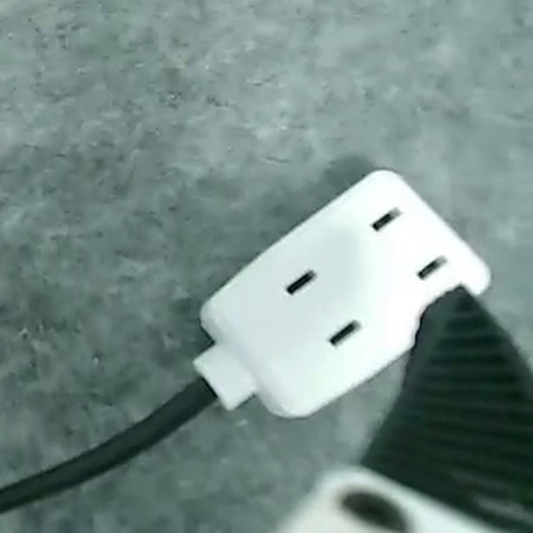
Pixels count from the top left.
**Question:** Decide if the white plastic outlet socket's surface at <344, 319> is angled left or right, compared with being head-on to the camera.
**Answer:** right

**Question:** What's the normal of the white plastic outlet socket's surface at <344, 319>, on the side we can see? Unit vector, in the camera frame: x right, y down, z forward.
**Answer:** [0.14, -0.18, -0.97]

